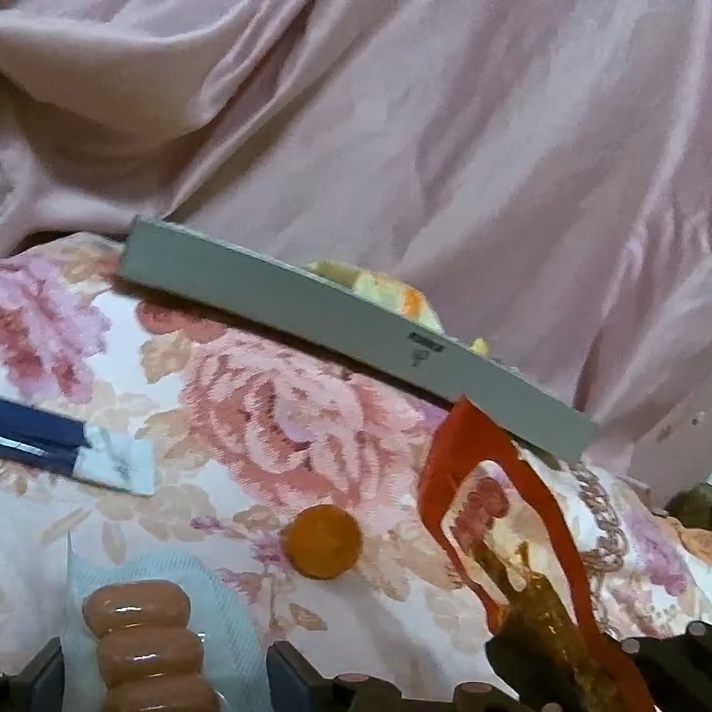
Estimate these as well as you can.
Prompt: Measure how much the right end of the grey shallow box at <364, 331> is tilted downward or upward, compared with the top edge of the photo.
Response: down by 23°

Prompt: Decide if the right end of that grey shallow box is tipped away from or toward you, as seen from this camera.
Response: away

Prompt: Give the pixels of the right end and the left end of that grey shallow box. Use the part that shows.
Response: <589, 446> and <125, 246>

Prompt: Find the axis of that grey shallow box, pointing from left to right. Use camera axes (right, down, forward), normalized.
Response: [0.88, 0.35, 0.32]

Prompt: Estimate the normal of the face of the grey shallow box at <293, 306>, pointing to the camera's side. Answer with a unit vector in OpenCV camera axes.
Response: [0.19, 0.35, -0.92]

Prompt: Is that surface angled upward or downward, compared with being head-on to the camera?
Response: down

